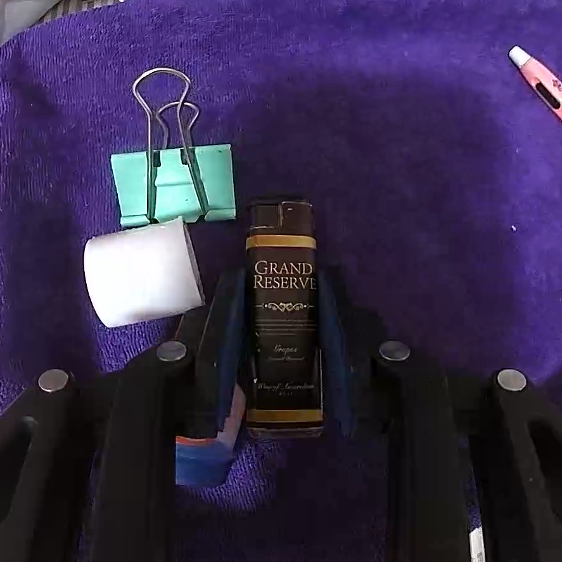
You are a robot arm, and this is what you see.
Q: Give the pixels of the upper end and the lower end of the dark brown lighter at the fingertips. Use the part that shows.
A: (282, 199) and (285, 436)
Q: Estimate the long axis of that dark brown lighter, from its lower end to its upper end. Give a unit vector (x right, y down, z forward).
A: x=-0.01, y=-0.98, z=0.19
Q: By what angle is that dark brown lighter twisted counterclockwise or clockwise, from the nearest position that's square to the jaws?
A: counterclockwise by 1 degree
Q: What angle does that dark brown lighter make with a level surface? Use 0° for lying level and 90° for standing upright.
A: 1 degree
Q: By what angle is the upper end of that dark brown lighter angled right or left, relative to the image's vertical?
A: left by 1 degree
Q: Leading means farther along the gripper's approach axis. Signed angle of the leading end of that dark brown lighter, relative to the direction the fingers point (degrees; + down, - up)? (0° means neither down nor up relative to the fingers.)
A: -49
